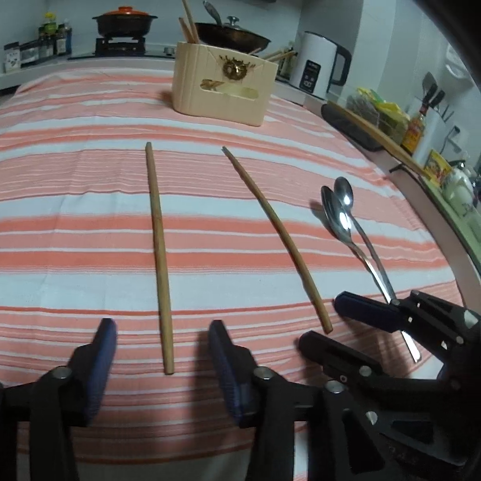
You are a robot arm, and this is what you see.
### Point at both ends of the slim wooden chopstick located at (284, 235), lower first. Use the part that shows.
(331, 332) and (223, 146)

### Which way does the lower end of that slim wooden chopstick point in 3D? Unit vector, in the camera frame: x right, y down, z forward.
(0.35, 0.74, -0.57)

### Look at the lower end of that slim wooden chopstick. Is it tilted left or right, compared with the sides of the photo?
right

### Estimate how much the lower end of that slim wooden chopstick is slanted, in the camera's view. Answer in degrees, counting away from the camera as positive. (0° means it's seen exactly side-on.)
-38

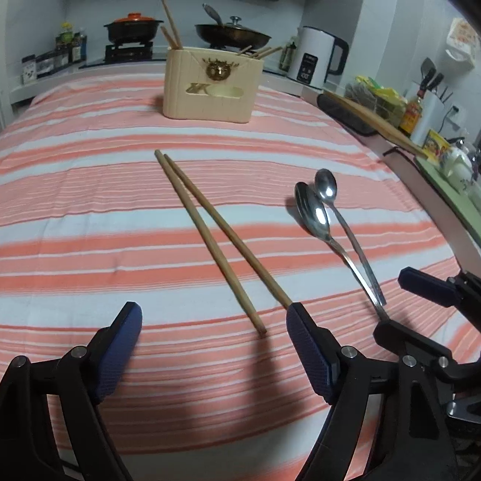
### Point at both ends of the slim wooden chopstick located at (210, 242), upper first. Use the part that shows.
(157, 149) and (264, 335)

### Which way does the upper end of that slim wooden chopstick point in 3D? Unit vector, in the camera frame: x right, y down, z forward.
(-0.49, -0.74, 0.46)

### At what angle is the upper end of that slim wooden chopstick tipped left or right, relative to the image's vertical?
left by 30°

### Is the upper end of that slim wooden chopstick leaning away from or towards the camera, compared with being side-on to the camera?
away from the camera

